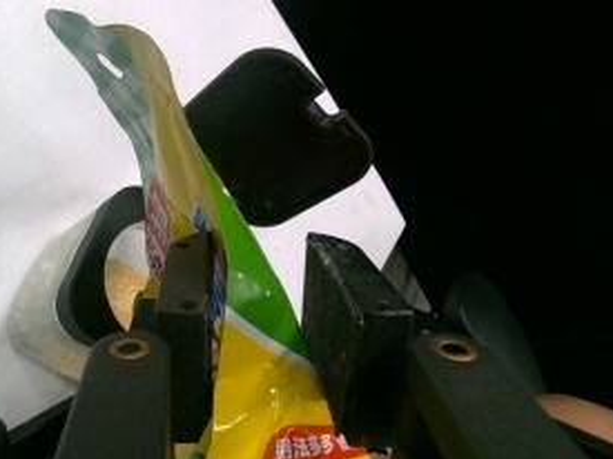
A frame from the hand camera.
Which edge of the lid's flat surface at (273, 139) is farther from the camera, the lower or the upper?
Lower.
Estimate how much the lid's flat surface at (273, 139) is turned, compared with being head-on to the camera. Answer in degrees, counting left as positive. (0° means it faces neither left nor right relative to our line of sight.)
6
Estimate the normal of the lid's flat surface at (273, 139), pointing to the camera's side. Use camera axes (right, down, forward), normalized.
(-0.05, 0.71, -0.70)
